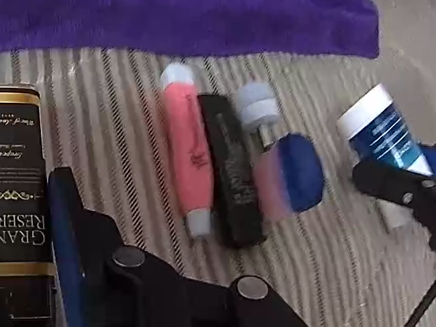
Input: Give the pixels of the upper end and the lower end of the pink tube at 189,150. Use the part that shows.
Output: 174,62 and 199,238
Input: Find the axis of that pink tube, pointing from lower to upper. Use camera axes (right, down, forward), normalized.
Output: (-0.17, -0.93, 0.33)
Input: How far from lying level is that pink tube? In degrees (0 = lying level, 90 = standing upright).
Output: 2 deg
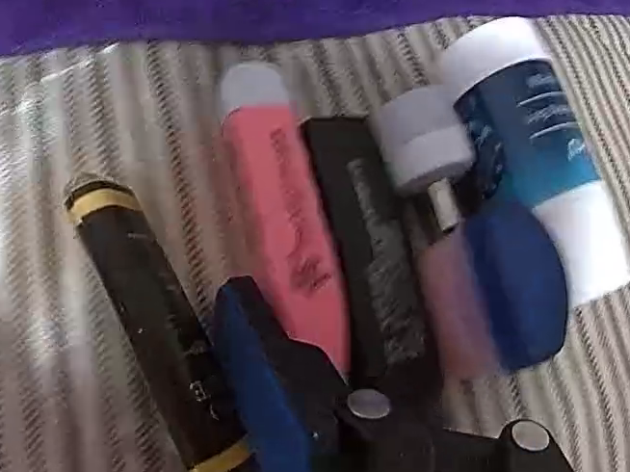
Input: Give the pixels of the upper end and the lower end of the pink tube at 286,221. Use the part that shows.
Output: 236,63 and 326,380
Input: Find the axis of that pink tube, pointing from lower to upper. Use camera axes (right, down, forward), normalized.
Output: (-0.29, -0.93, 0.24)
